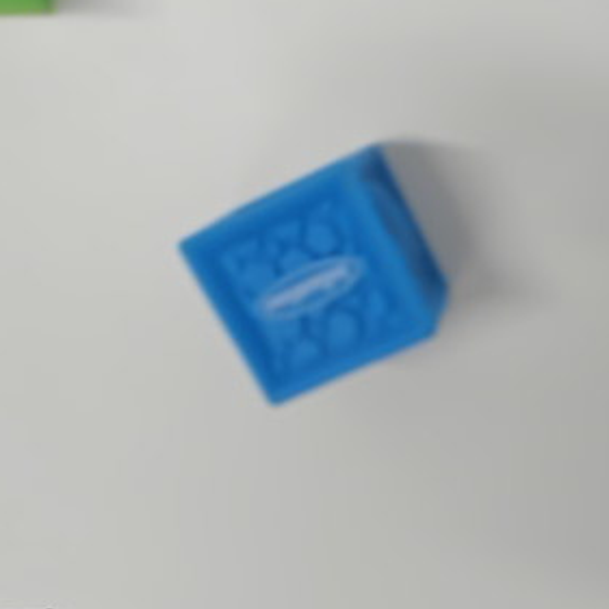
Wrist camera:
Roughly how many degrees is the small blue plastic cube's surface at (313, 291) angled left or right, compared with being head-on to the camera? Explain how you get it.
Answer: Normal (right, down, forward): (-0.20, 0.20, -0.96)
Result: 11° left
